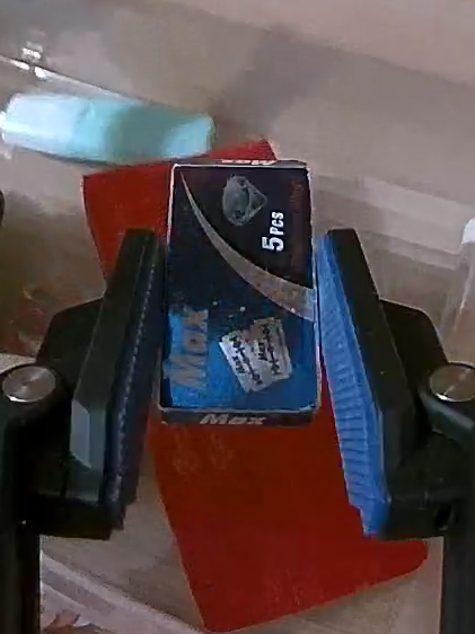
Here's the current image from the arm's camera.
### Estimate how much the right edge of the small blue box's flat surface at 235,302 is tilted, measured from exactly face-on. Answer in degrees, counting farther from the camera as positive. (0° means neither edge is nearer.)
0

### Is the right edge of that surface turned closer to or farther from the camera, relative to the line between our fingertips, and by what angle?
0°.

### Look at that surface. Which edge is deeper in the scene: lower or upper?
The upper edge.

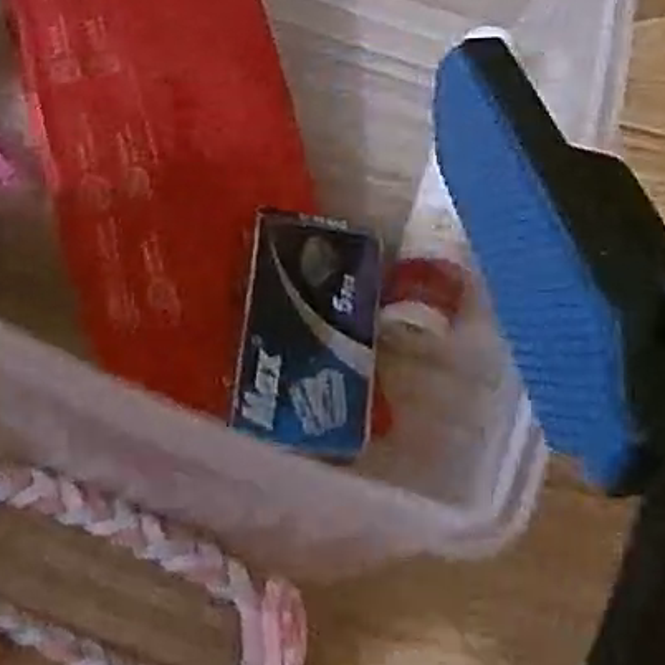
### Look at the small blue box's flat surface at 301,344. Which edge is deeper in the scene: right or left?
The right edge.

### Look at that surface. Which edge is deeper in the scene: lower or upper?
The upper edge.

